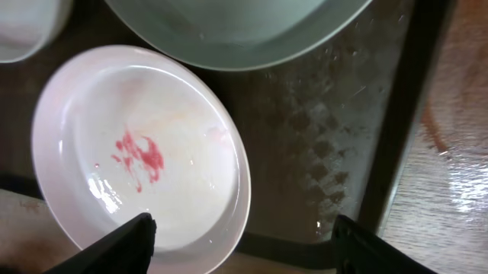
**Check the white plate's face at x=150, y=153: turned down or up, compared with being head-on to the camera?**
down

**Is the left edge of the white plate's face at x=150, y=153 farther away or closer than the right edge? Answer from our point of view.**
farther away

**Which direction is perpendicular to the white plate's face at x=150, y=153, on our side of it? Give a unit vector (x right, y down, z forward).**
x=-0.24, y=0.28, z=-0.93

